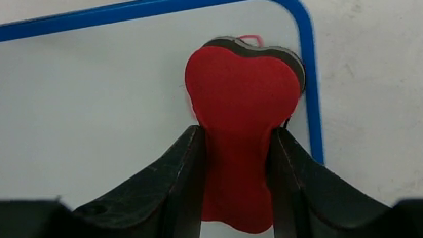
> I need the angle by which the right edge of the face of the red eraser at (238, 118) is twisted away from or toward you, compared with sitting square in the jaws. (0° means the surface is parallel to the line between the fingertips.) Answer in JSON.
{"direction": "toward", "degrees": 10}
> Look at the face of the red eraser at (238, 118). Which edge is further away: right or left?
the left edge
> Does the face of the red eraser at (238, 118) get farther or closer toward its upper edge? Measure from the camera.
closer
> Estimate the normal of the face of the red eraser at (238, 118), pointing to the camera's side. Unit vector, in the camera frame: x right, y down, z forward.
x=-0.23, y=0.29, z=-0.93
